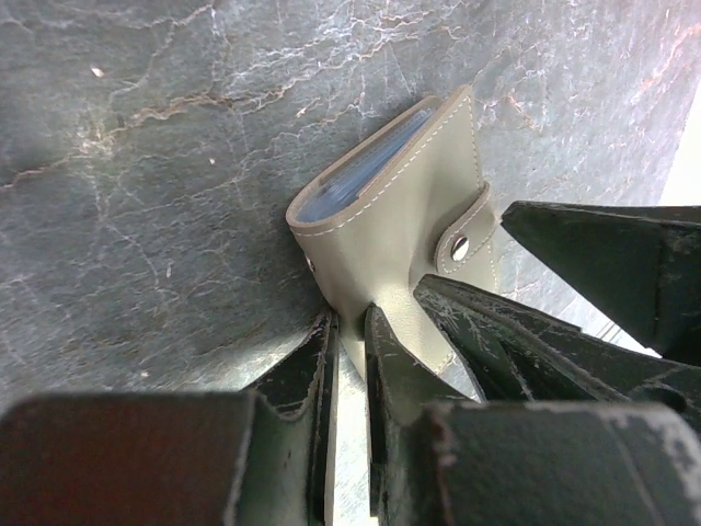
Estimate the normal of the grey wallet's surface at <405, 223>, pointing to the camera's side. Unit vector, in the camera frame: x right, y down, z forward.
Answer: x=0.73, y=0.33, z=-0.59
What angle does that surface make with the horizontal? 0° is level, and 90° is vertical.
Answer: 4°
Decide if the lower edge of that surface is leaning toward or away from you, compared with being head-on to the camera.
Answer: away from me
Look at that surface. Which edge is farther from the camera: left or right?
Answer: the right edge
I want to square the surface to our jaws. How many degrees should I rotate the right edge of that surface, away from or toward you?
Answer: turn it toward me by 48°
